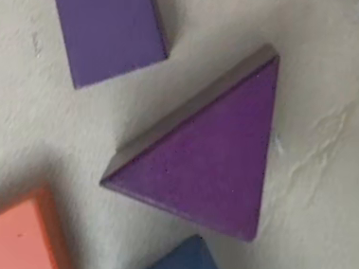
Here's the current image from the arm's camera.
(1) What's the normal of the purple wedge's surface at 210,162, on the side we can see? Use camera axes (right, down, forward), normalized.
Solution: (-0.08, 0.21, -0.97)
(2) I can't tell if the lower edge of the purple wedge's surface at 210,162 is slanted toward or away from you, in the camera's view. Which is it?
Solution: away
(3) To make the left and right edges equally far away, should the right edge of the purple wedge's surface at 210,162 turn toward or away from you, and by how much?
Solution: turn it 2 degrees away from me
